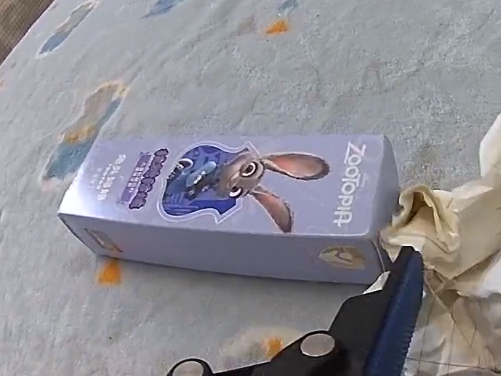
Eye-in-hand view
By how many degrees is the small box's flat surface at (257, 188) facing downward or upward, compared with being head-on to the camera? upward by 40°
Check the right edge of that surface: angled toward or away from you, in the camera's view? toward me
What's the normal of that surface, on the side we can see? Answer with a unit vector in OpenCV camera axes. x=-0.38, y=-0.60, z=-0.70
